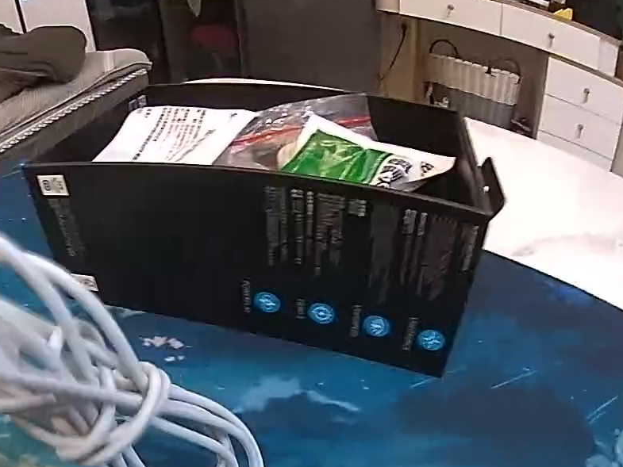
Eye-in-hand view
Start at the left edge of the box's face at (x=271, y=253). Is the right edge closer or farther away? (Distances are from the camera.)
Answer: Closer.
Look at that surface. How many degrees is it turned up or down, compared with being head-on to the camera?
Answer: Down by 33 deg.
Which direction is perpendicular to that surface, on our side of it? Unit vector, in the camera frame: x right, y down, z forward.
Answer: [-0.21, 0.49, -0.84]
